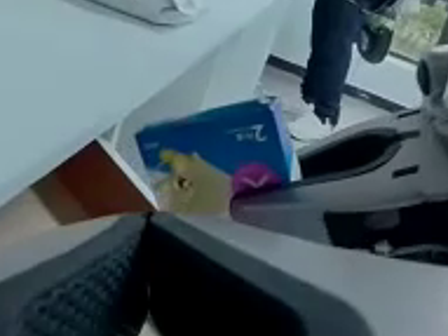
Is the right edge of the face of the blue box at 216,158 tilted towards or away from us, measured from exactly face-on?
Towards.
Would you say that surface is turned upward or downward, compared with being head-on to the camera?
Down.
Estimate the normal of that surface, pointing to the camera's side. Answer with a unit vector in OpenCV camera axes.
(-0.32, 0.41, -0.86)
